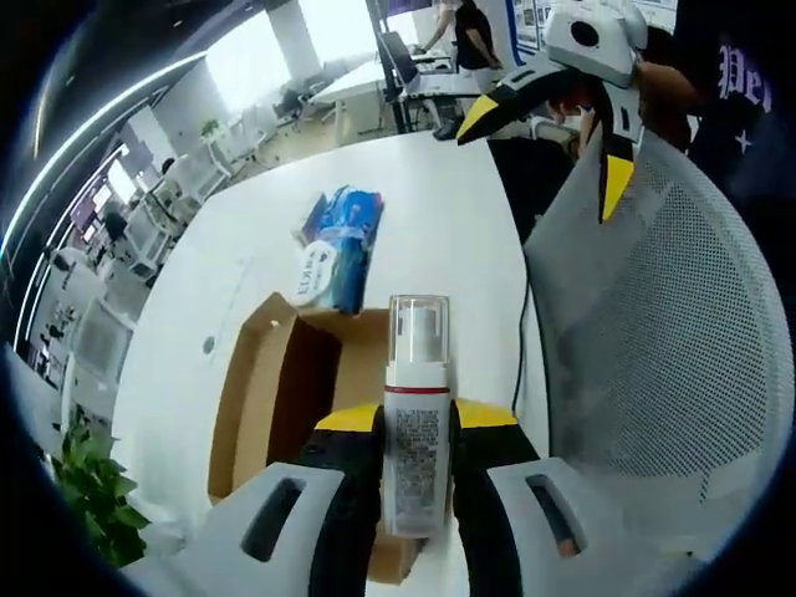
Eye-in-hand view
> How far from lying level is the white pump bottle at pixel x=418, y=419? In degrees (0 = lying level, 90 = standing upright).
17°
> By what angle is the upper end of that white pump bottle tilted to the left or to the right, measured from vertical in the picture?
1° to the right
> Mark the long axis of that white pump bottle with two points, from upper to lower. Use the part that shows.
x=419, y=295 and x=415, y=539
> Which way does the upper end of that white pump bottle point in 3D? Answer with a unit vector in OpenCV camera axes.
x=0.02, y=-0.96, z=0.26
